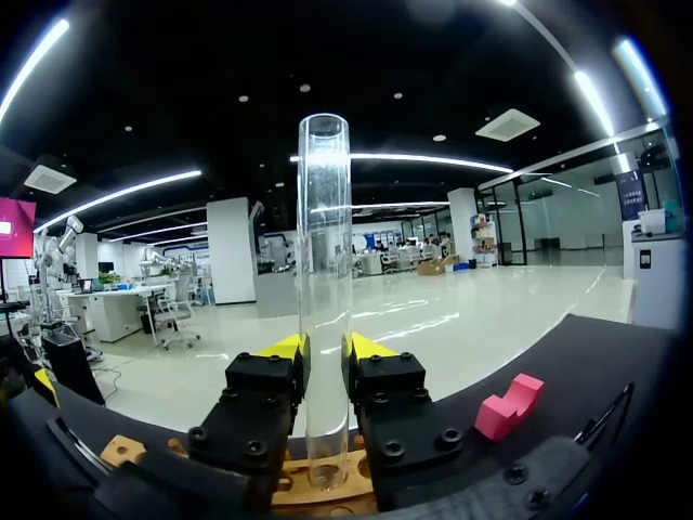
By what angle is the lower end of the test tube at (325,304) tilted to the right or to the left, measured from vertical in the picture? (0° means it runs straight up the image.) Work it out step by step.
Ends: lower (331,490); upper (323,114)
Result: 1° right
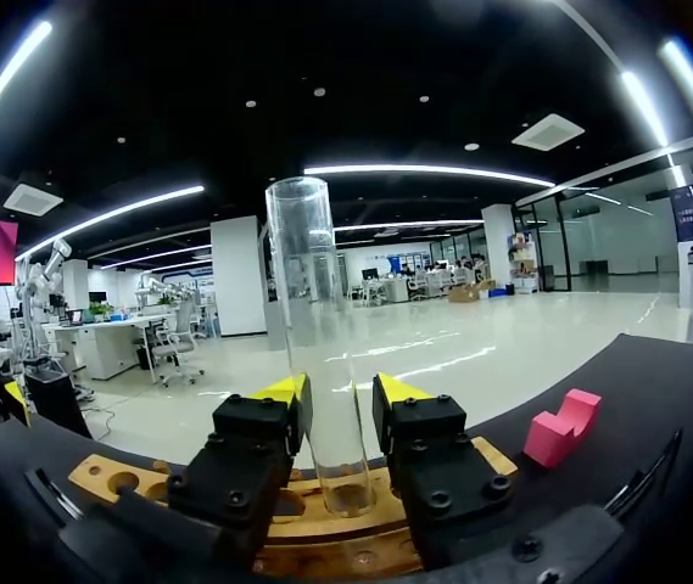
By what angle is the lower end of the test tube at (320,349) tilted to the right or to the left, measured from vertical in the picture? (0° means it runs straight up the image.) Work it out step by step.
Ends: lower (354,516); upper (297,177)
Result: 10° right
